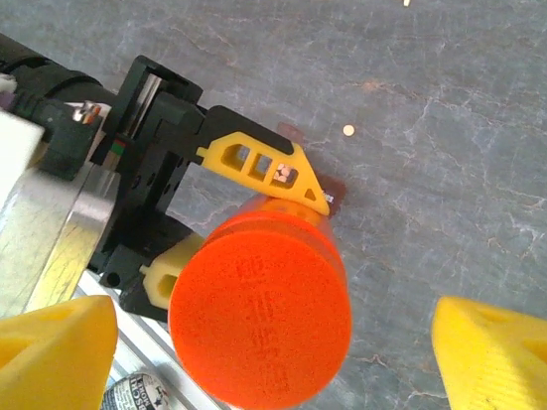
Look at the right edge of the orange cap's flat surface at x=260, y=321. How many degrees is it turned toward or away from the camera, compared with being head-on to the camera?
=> 7° toward
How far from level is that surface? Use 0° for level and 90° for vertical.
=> 11°
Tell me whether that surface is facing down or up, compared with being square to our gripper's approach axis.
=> Up
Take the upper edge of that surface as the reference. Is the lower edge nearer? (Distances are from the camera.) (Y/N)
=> N
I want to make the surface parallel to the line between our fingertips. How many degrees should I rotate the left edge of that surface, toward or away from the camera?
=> Turn it 5° toward the camera
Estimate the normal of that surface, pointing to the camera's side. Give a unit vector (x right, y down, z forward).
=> x=-0.08, y=0.12, z=-0.99
